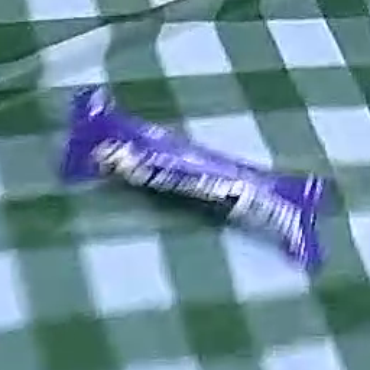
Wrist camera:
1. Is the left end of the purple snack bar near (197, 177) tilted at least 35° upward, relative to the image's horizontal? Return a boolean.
false
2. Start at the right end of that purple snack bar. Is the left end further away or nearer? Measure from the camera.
nearer
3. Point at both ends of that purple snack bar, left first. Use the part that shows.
(61, 124) and (332, 233)
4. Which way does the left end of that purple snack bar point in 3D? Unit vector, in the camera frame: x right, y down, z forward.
x=-0.91, y=-0.36, z=-0.21
